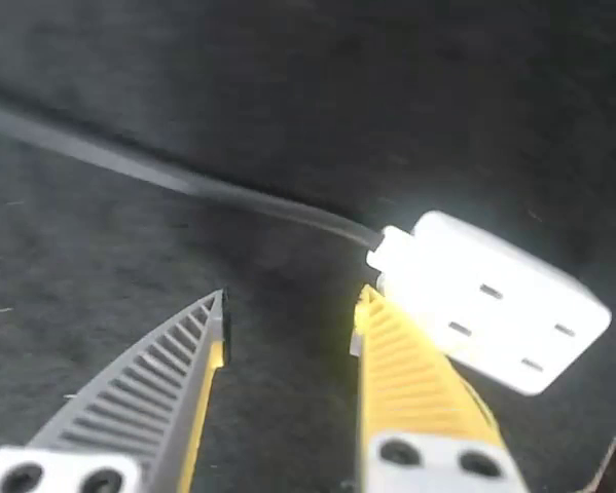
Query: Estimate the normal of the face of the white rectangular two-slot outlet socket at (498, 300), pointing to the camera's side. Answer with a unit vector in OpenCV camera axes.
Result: [0.03, 0.41, -0.91]
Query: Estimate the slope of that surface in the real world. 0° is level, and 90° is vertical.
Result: 3 degrees
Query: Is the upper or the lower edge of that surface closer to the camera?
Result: Upper
